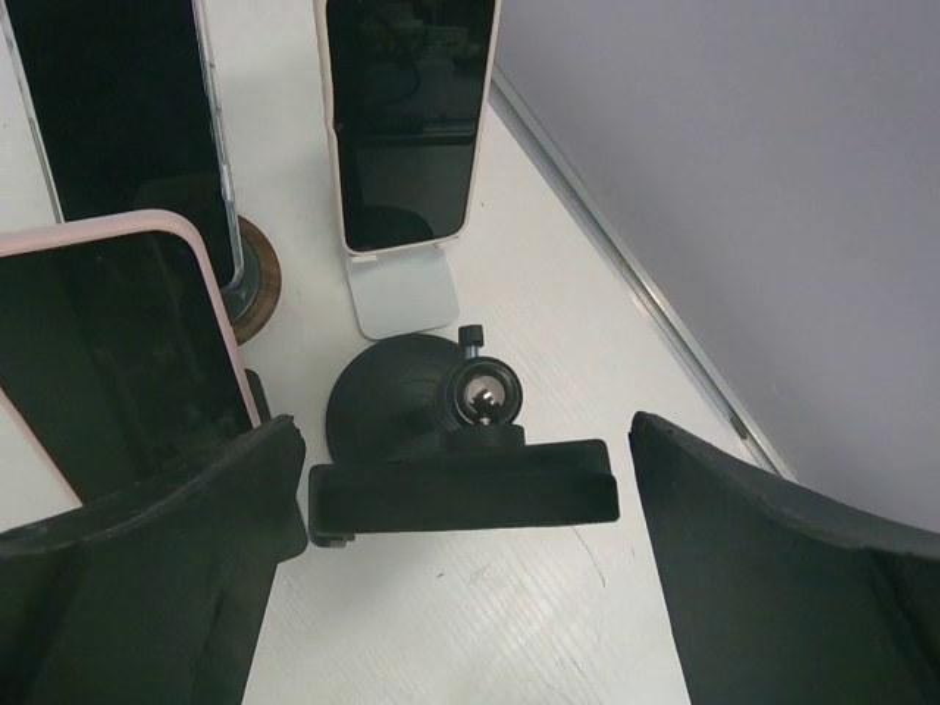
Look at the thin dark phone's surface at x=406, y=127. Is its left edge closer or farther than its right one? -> Closer.
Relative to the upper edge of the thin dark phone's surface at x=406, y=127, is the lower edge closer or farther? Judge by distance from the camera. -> Farther.
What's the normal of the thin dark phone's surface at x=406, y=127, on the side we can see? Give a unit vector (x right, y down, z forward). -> x=0.33, y=0.81, z=-0.48
